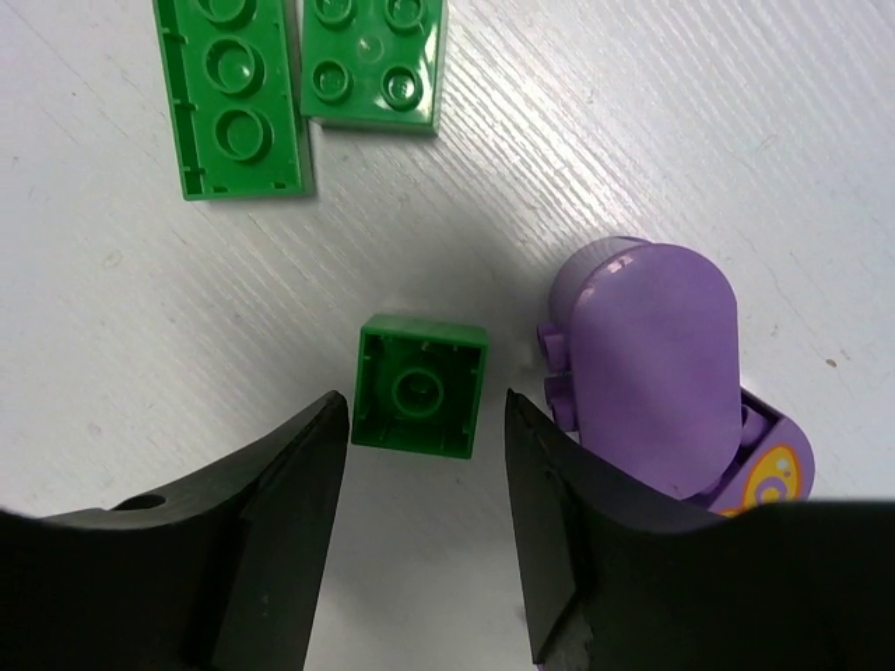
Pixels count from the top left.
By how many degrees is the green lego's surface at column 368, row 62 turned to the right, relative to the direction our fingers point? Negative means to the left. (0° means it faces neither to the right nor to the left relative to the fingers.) -4
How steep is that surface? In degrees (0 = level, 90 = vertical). 2 degrees
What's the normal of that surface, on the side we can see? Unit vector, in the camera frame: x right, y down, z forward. [-0.06, 0.26, -0.96]
